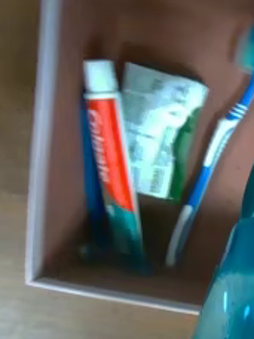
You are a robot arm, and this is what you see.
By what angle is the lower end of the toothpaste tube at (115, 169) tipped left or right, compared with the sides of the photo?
right by 11°
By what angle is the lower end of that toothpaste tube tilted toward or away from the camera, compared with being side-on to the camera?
away from the camera by 15°
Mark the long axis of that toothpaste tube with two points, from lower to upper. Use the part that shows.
(135, 270) and (93, 60)
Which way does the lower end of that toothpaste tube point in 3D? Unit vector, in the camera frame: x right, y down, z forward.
(0.16, 0.95, 0.26)
